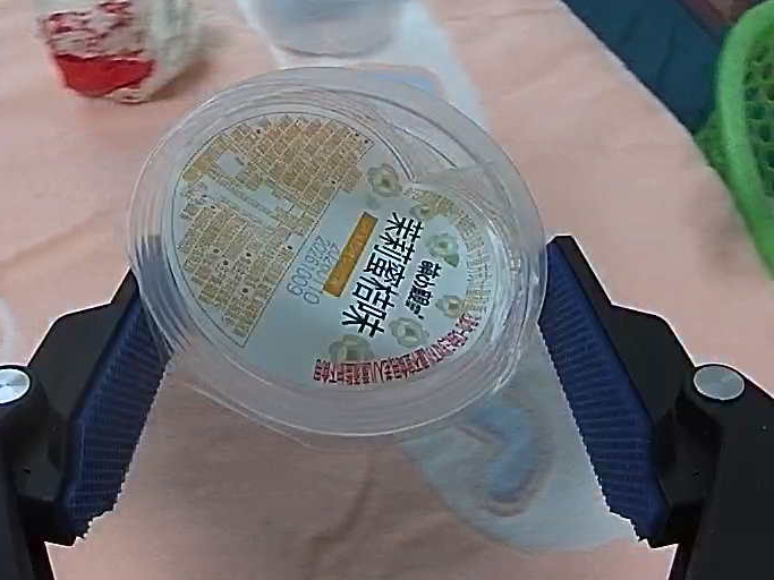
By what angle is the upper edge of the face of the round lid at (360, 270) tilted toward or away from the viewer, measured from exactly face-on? Away by 34°
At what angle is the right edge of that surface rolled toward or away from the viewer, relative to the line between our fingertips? Away by 13°
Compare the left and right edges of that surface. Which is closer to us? Left
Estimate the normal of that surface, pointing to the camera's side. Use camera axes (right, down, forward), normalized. x=0.27, y=-0.52, z=-0.81
